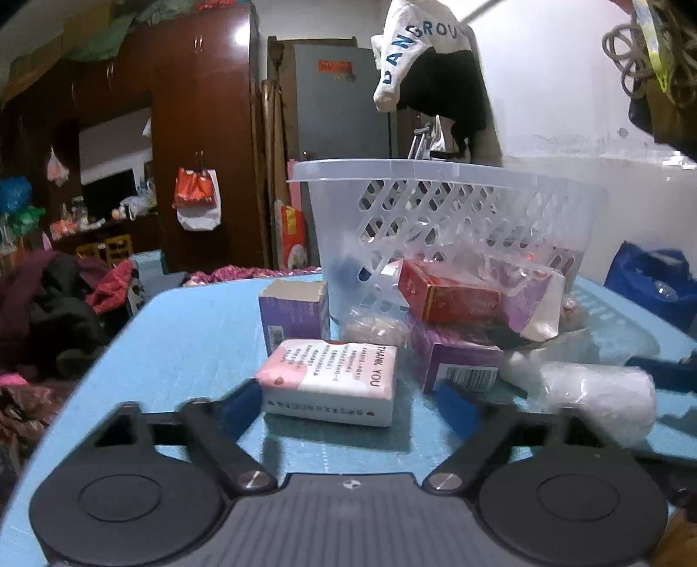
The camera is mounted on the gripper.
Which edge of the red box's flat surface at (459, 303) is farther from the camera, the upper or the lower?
the lower edge
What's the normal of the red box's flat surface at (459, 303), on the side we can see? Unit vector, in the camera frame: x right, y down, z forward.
[-0.02, 0.24, -0.97]
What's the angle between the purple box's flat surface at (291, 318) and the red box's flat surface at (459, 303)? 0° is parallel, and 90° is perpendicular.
6 degrees
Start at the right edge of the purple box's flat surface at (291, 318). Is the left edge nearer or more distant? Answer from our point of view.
more distant
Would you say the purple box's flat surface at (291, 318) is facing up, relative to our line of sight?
nope
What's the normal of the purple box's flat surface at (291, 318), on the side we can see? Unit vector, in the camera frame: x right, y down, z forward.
[-0.12, 0.26, -0.96]
